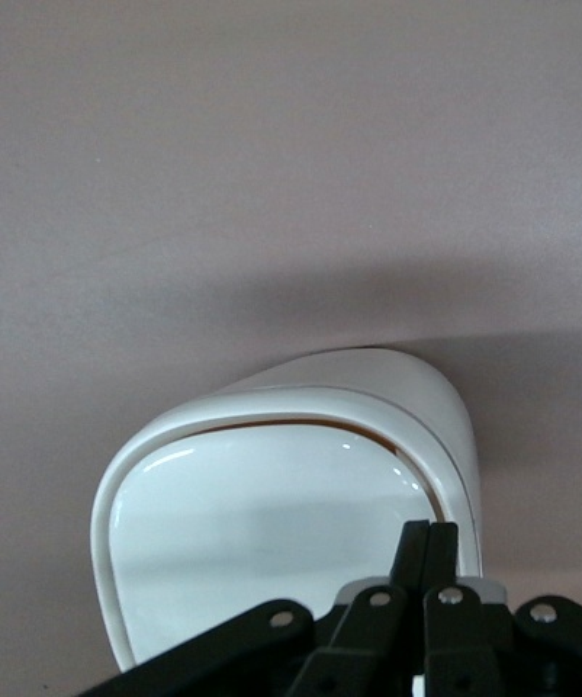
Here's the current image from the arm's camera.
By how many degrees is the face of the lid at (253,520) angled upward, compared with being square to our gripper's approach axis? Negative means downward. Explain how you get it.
Normal (right, down, forward): (-0.33, 0.16, -0.93)
Fingers: (0.31, -0.13, 0.94)
Result: -2

